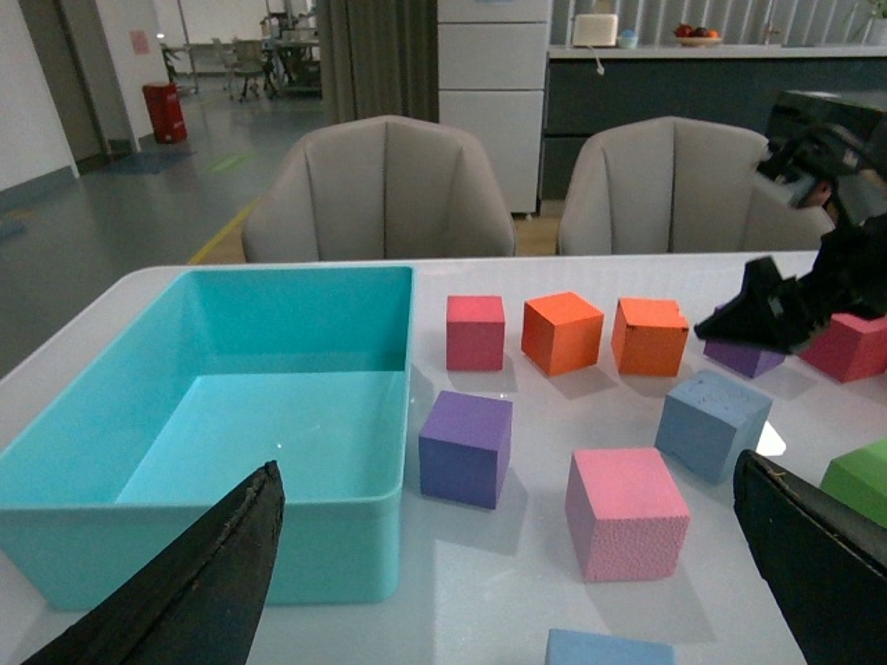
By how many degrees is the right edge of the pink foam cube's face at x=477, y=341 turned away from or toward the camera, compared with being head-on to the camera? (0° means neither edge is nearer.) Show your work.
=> Normal (right, down, forward): x=-0.01, y=0.51, z=-0.86
Result: 3° away from the camera
